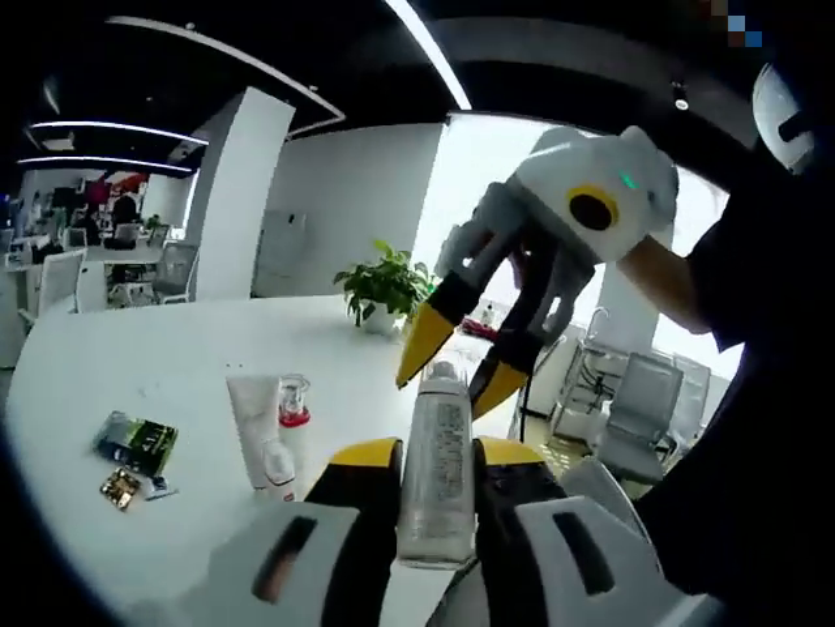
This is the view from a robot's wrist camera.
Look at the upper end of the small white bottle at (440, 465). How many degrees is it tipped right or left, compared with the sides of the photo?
5 degrees right

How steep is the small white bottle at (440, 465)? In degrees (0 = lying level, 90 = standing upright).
15 degrees

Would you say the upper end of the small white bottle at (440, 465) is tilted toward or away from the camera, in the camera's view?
away

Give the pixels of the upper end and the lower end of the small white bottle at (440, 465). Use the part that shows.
(447, 358) and (430, 568)

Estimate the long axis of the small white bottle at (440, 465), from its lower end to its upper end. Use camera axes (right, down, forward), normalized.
x=0.12, y=-0.41, z=0.90

